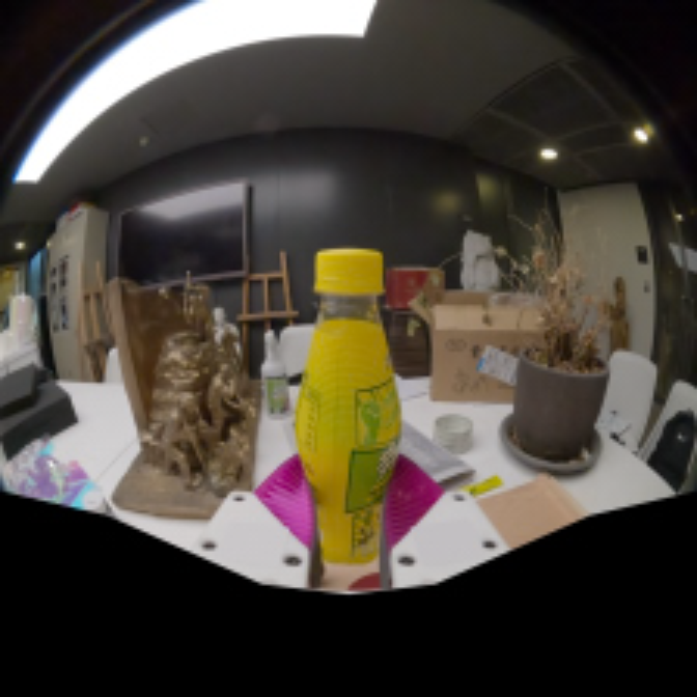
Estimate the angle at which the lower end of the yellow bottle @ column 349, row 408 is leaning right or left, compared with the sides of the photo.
0°
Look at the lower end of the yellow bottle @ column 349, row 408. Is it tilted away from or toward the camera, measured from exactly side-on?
Away
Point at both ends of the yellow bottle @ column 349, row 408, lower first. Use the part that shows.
column 347, row 562 and column 350, row 250
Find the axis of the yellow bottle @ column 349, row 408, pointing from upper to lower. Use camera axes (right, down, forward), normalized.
(-0.01, 0.99, 0.14)
